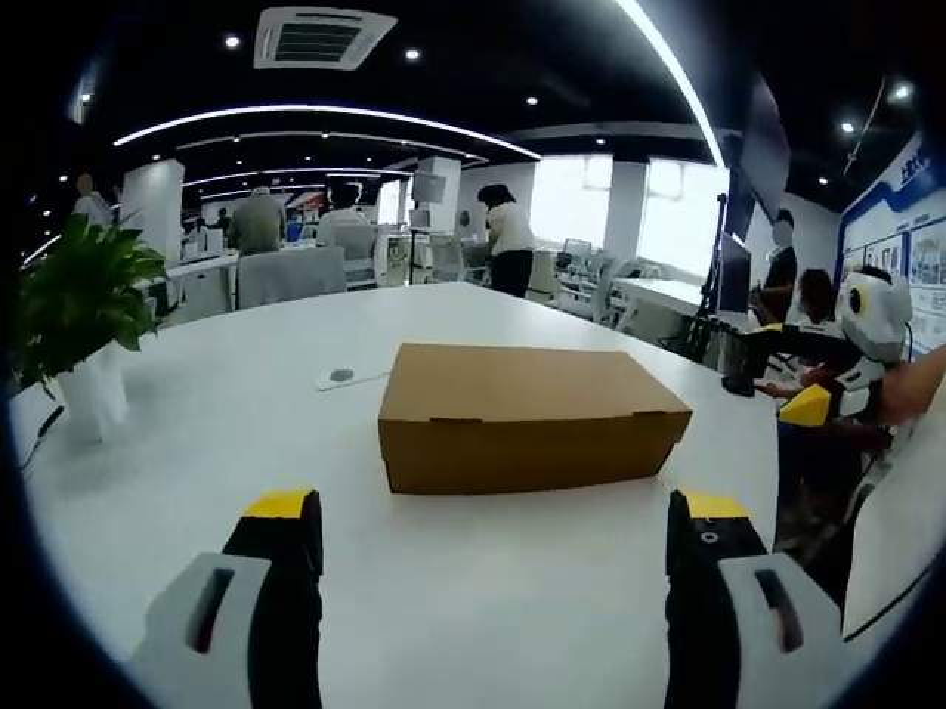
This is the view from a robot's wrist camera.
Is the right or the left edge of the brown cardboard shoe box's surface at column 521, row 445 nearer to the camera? Left.
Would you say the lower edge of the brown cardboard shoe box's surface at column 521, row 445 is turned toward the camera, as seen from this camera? Nope.
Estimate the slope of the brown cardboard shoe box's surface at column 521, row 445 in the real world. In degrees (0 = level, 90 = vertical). 87 degrees.
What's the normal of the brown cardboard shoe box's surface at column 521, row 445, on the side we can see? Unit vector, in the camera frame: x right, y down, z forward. (0.08, 0.45, -0.89)
